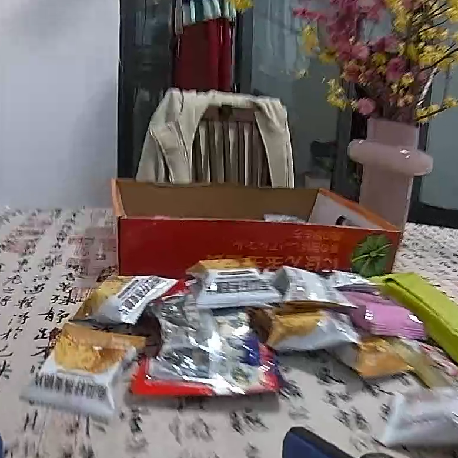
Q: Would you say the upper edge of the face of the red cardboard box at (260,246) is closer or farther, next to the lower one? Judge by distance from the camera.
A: closer
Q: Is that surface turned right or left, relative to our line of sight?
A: right
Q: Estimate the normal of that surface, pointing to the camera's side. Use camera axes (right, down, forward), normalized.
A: (0.26, 0.32, -0.91)
